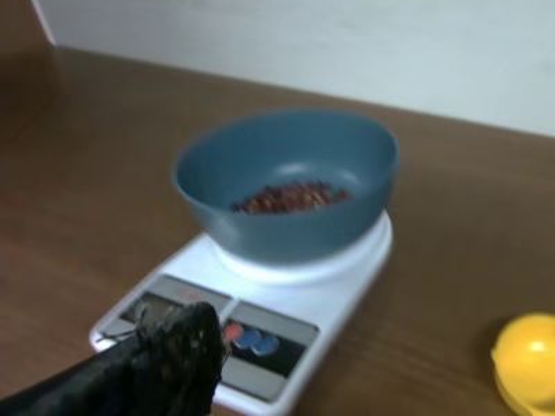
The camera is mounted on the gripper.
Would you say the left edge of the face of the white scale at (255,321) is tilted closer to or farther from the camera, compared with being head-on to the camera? farther from the camera
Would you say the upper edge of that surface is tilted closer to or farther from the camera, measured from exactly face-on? farther from the camera
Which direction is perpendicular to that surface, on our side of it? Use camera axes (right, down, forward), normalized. [-0.19, -0.76, -0.62]
